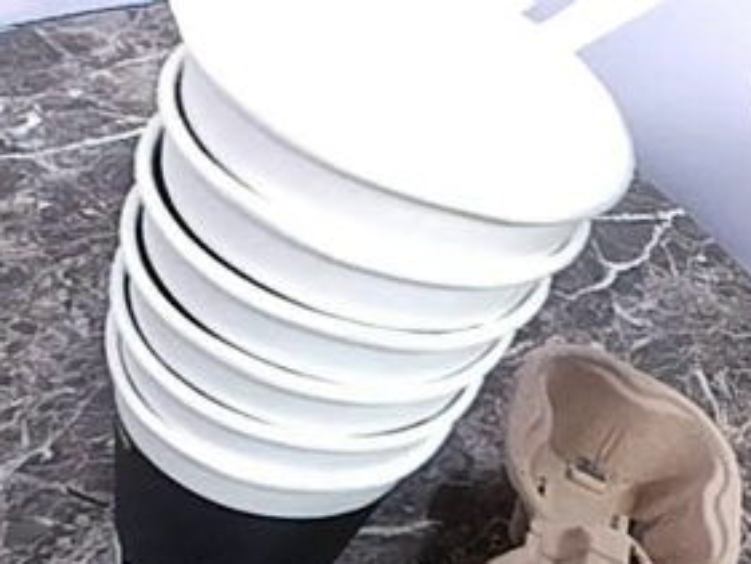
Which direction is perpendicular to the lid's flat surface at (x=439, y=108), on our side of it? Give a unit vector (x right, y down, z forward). [0.34, -0.69, -0.64]
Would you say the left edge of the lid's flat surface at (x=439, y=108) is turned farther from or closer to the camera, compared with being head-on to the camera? Closer.
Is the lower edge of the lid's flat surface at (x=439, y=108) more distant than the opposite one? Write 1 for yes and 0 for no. 0
